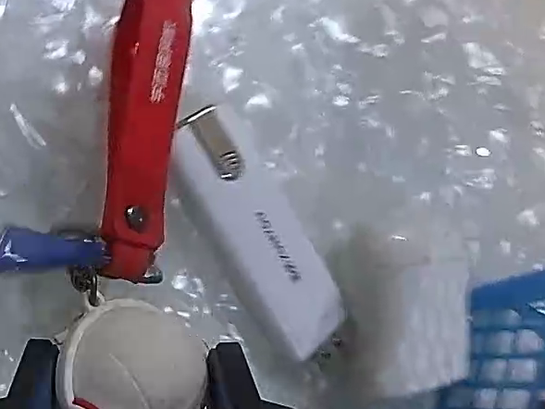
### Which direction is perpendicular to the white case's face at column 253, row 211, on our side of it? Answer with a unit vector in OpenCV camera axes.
[0.60, -0.17, -0.78]

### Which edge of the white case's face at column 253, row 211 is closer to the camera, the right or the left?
left

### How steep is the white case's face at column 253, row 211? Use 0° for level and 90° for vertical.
4 degrees

